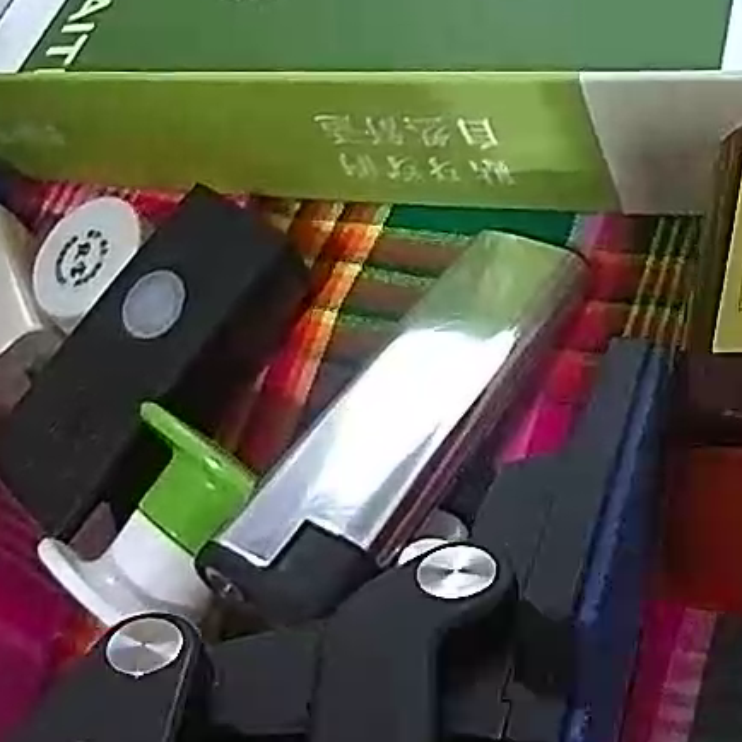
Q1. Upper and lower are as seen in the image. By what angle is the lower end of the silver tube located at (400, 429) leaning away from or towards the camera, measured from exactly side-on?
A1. 35° towards

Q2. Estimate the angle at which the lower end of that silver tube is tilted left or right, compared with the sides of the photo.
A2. 40° left

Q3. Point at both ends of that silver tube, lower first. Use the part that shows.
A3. (245, 618) and (561, 239)

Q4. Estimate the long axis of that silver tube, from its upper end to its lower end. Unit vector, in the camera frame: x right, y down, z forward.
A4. x=-0.56, y=0.60, z=-0.57

